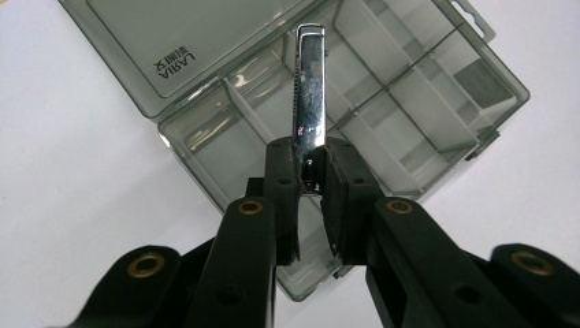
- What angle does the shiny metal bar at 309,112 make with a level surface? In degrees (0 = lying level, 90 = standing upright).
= 7 degrees.
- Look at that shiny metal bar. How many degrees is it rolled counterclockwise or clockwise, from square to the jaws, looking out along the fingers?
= 0 degrees.
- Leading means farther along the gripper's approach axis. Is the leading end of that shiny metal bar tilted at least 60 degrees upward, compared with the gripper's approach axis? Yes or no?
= Yes.
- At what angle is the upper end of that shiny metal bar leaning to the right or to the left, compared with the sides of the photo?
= 0 degrees.
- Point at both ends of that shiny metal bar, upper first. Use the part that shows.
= 310,23 and 309,193
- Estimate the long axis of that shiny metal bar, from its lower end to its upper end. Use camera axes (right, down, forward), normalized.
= [0.01, -1.00, -0.01]
